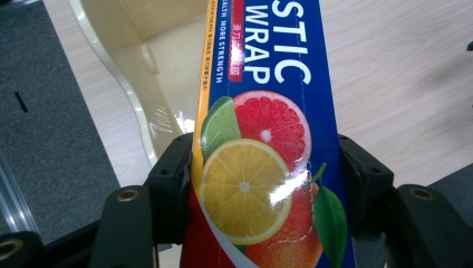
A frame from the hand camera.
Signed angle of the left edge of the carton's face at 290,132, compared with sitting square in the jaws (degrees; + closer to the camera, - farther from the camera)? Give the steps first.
Normal (right, down, forward): x=0.02, y=-0.34, z=-0.94
Line between the fingertips: x=1.00, y=0.00, z=0.00
Result: 1
